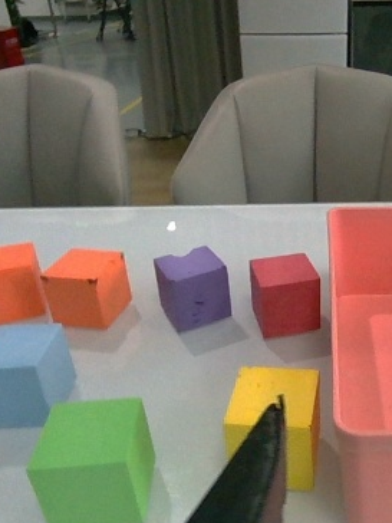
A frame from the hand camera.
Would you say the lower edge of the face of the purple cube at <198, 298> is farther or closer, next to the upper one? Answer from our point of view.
farther
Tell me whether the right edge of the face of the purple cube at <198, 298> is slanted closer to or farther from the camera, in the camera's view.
farther
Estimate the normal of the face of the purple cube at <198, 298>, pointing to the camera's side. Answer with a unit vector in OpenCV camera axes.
[0.34, 0.44, -0.83]
